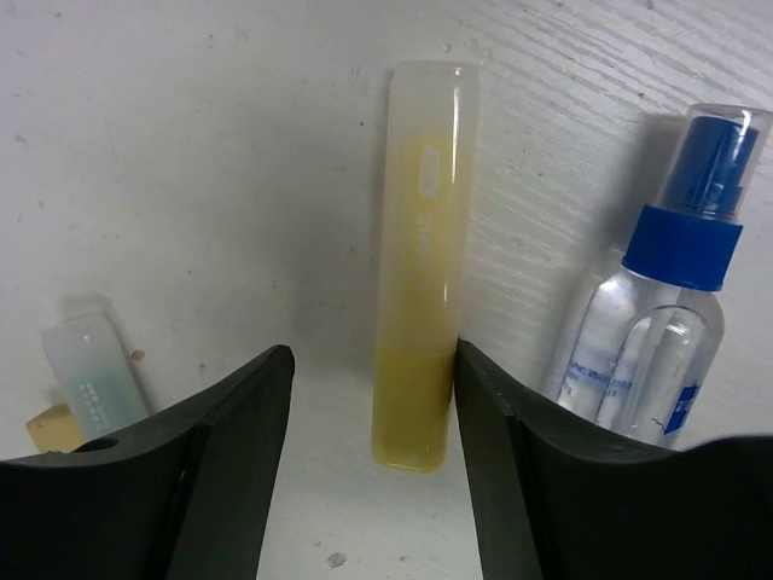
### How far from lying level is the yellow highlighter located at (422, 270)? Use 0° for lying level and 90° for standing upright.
8 degrees

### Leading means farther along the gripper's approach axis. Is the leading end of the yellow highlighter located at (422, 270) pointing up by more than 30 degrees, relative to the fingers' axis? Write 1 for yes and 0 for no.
1

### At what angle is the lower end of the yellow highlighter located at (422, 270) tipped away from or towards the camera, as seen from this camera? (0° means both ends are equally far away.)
9 degrees away

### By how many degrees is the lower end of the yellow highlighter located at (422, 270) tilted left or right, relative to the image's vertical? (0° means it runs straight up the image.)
5 degrees left

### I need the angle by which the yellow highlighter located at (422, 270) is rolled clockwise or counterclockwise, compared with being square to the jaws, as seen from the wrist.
6 degrees clockwise

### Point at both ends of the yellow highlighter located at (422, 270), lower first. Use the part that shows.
(404, 470) and (440, 60)

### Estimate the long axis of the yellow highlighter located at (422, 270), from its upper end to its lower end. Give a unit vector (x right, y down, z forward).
x=-0.07, y=0.98, z=0.18

